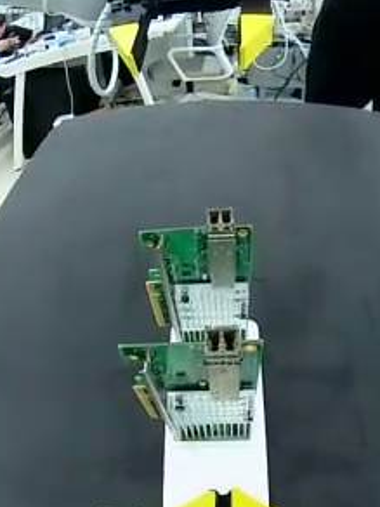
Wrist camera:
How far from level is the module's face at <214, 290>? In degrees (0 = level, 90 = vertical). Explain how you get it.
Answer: Normal (right, down, forward): [-0.10, 0.66, -0.74]
Up: [-0.12, -0.71, -0.70]
Result: 86 deg.
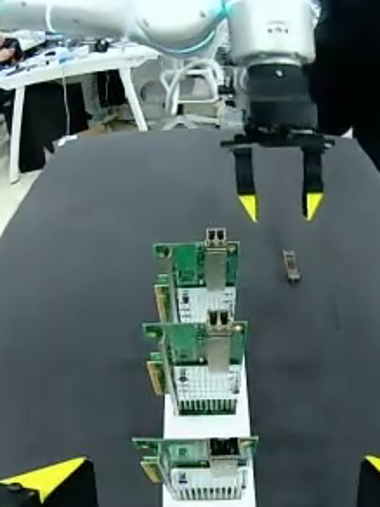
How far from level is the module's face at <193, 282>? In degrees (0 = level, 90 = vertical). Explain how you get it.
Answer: Normal (right, down, forward): [-0.09, 0.63, -0.77]
Up: [-0.08, -0.75, -0.66]
Result: 87 deg.
